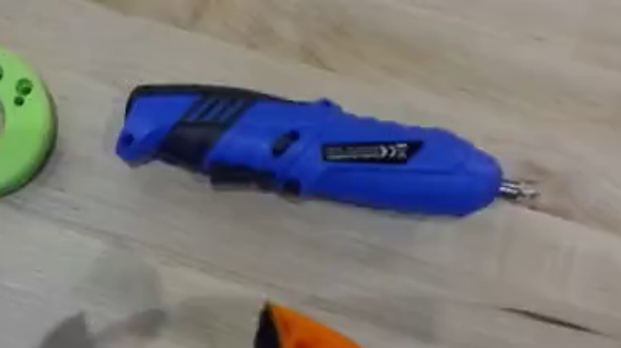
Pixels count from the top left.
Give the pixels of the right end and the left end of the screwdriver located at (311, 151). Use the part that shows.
(535, 200) and (123, 111)

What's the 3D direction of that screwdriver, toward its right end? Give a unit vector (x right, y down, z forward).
[0.96, 0.25, 0.16]

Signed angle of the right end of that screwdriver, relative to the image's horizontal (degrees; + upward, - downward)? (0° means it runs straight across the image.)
-12

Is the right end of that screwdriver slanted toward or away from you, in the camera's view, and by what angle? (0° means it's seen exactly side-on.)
10 deg away

